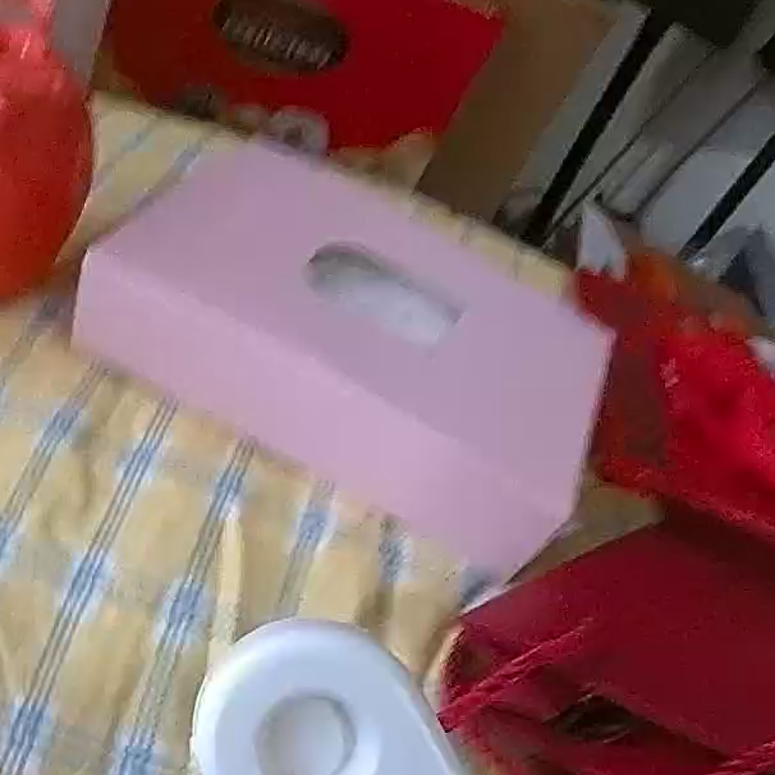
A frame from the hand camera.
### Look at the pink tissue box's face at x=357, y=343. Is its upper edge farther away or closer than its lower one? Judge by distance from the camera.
Farther away

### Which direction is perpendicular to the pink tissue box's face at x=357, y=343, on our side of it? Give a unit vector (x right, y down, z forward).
[0.38, -0.68, -0.63]

